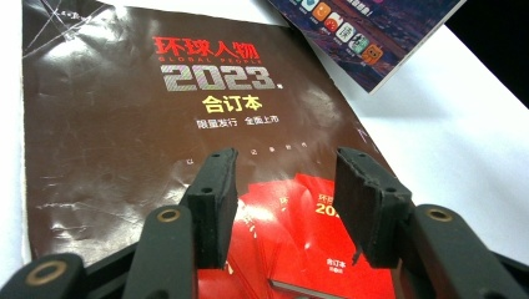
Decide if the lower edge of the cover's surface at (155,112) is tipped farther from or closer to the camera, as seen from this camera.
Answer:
Closer to the camera
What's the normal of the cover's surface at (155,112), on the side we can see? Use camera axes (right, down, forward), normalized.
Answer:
x=0.39, y=-0.53, z=-0.76
